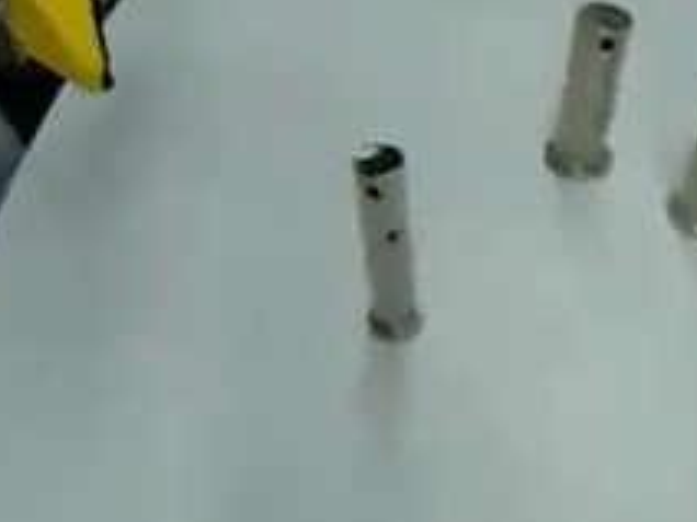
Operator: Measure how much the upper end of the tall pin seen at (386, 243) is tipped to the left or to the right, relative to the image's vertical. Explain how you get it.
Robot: Ends: upper (379, 144); lower (398, 340)
Result: 5 deg left
